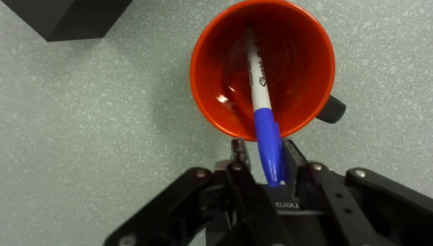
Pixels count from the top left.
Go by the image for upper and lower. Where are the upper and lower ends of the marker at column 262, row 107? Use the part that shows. column 249, row 27 and column 276, row 186
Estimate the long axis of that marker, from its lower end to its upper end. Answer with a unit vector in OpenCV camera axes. x=-0.06, y=-0.89, z=0.45
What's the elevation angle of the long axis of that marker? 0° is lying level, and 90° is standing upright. 46 degrees.
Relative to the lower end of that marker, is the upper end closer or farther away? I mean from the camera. Farther away.
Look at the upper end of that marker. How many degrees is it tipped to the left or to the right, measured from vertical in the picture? 10 degrees to the left.
